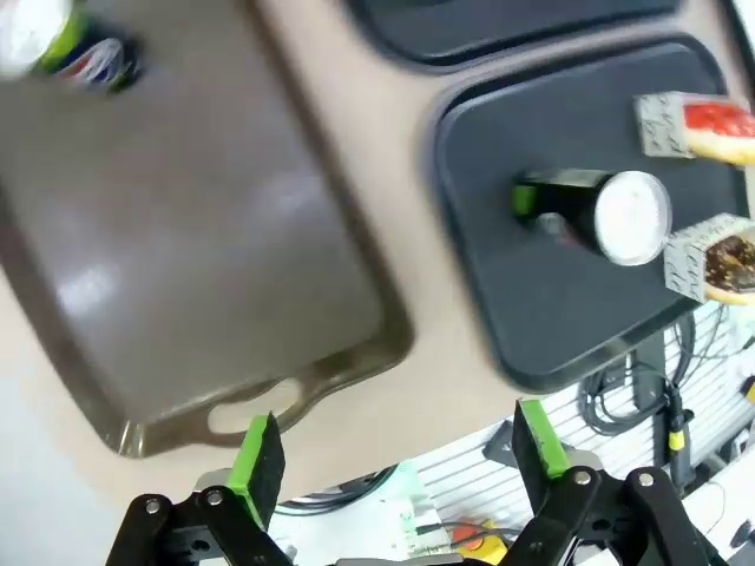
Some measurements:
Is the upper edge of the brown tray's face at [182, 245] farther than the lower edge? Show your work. Normal (right, down, forward): (0.13, 0.28, -0.95)
Result: no
